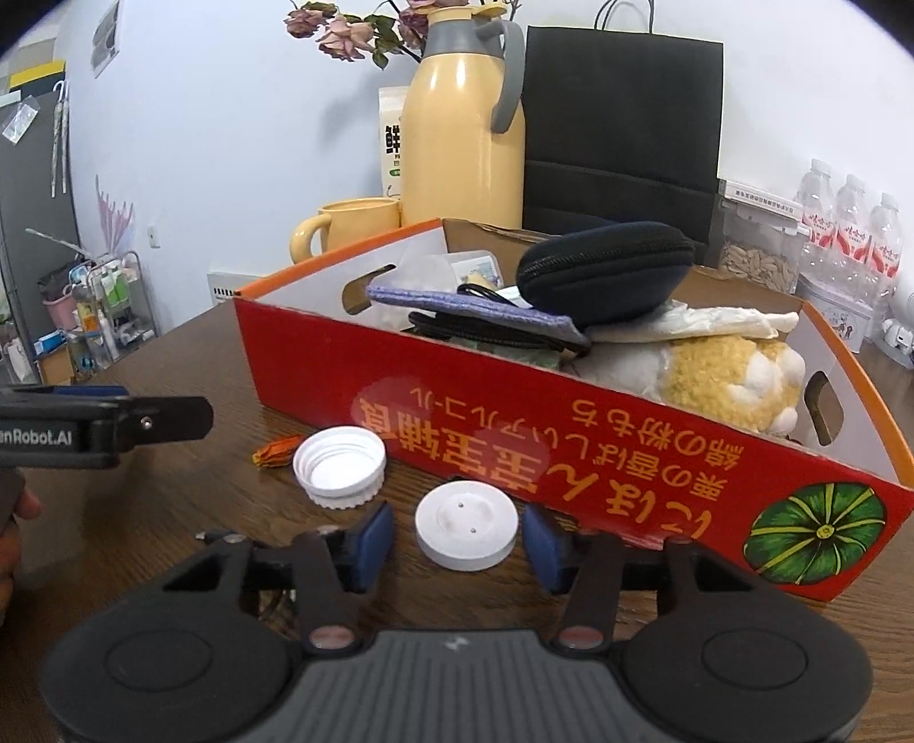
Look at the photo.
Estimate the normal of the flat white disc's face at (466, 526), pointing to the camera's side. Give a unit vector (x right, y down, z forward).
[-0.02, -0.82, -0.57]
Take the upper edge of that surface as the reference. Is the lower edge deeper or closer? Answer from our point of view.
Closer.
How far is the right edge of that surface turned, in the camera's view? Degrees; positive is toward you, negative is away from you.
0
